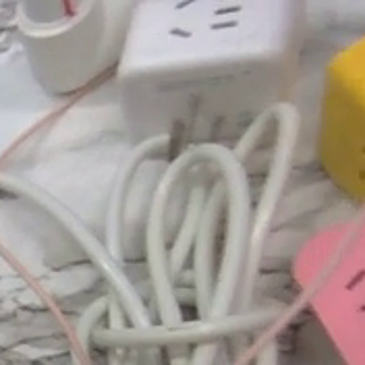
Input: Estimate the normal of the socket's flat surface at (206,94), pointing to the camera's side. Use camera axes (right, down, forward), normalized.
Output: x=-0.10, y=0.80, z=-0.60
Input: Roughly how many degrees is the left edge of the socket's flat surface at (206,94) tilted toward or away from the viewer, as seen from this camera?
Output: 7 degrees away.
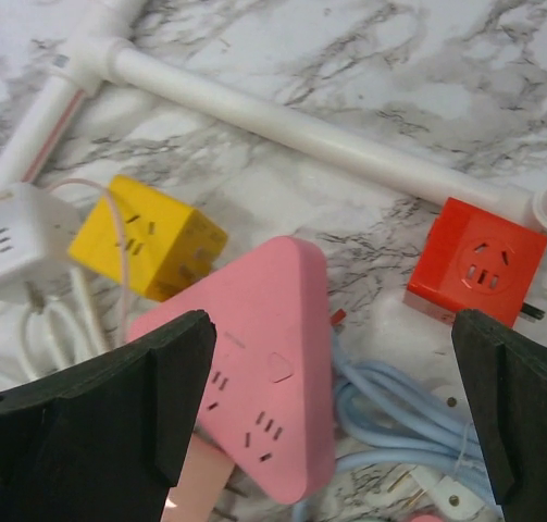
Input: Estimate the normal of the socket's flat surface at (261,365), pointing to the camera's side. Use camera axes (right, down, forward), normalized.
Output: x=-0.53, y=-0.15, z=-0.83
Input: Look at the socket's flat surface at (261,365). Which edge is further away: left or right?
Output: Left.
